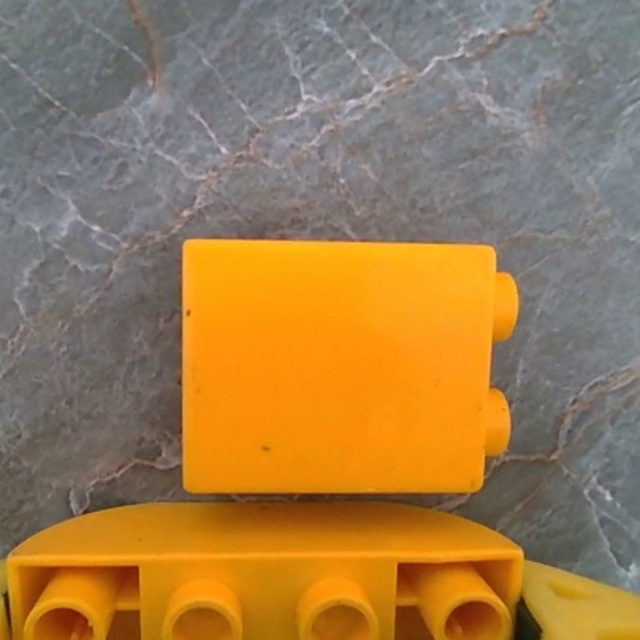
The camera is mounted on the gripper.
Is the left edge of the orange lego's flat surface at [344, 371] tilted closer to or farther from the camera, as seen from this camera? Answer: closer
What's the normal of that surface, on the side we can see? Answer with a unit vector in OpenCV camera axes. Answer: x=0.13, y=0.04, z=-0.99
